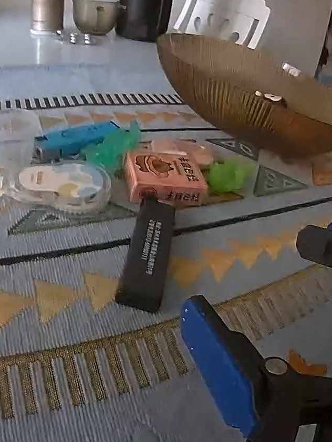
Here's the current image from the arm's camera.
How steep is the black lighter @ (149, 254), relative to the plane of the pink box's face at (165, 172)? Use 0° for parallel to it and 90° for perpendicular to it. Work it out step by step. Ends: lower (135, 310); upper (160, 197)
Axis, upper to lower (right, down, forward): (-0.11, 0.66, -0.74)
Other normal: (0.26, -0.69, -0.67)
Result: 0°.
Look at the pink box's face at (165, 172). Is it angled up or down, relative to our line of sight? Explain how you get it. Normal (right, down, forward): (0.26, -0.69, -0.67)
Result: Up.
